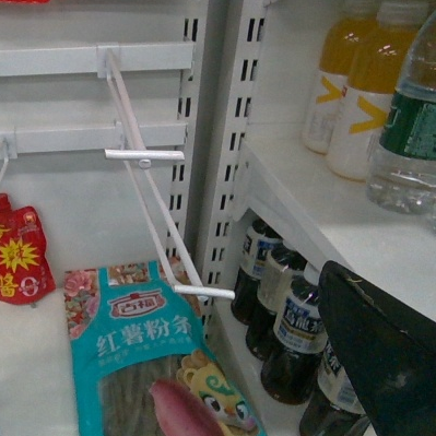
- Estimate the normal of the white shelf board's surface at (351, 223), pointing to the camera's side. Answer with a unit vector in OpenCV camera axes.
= x=0.13, y=-0.83, z=-0.54
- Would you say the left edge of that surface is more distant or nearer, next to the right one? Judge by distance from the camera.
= nearer
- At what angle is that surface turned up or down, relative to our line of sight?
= 59 degrees up
